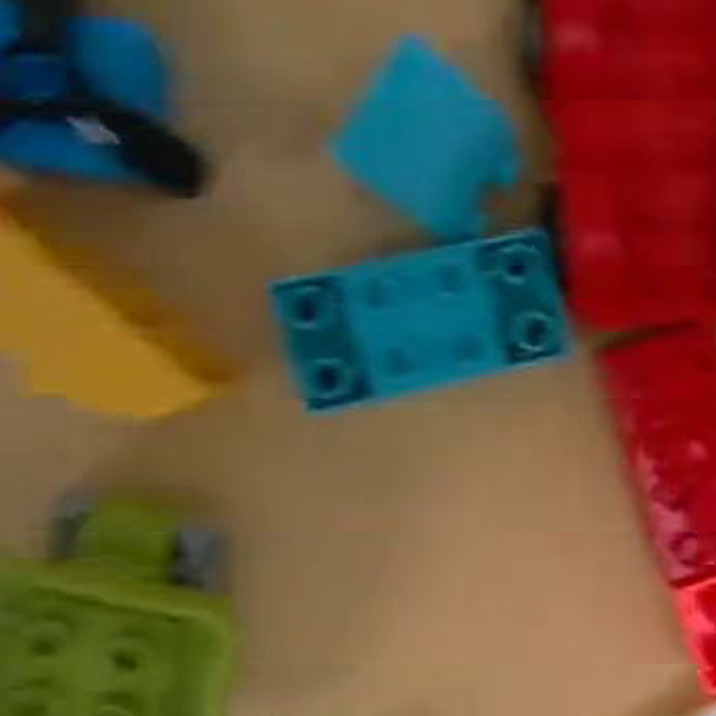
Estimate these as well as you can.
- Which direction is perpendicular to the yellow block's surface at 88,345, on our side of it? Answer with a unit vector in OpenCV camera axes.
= x=-0.11, y=0.05, z=-0.99
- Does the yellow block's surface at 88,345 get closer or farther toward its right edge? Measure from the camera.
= Closer
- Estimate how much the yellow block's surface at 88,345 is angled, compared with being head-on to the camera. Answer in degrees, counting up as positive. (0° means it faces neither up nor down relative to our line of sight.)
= -3
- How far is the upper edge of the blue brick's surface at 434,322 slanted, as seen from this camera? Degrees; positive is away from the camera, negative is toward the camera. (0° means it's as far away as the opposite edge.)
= 0
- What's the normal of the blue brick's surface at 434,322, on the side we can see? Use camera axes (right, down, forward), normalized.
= x=-0.10, y=0.05, z=-0.99
